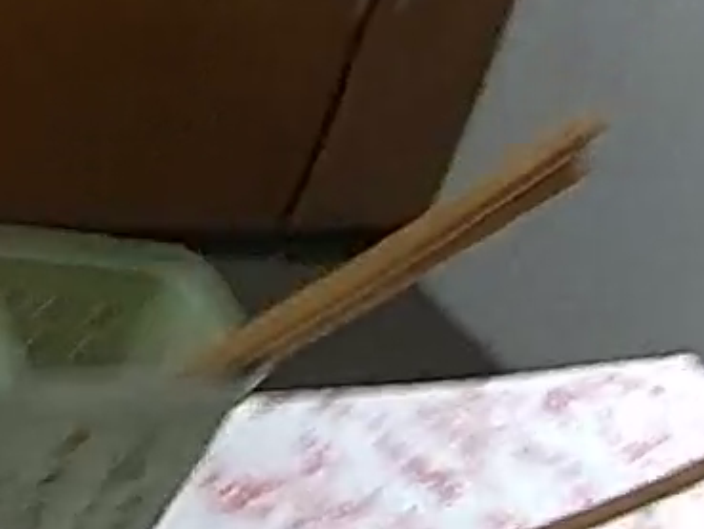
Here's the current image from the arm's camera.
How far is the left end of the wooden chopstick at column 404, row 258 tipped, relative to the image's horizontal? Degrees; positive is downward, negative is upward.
32
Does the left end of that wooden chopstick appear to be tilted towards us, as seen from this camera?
No
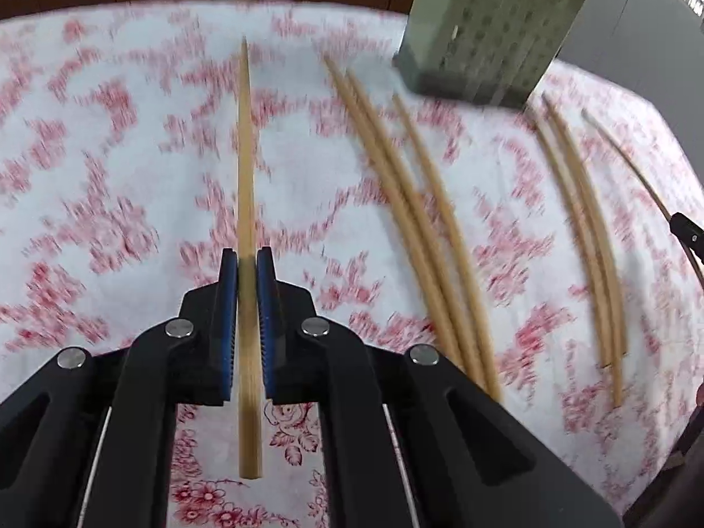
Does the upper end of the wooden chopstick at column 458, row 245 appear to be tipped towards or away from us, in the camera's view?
Away
